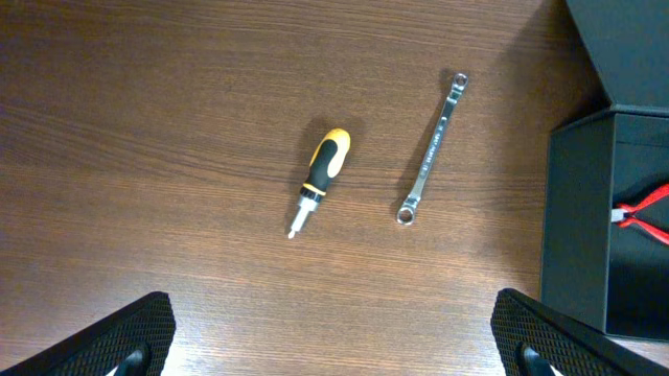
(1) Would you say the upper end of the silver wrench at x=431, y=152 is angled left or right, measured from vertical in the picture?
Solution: Right.
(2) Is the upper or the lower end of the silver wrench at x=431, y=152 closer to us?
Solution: Lower.
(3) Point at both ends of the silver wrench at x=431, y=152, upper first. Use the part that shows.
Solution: x=462, y=74 and x=403, y=224
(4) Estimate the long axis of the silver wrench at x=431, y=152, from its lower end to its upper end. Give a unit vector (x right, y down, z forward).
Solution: x=0.38, y=-0.92, z=0.09
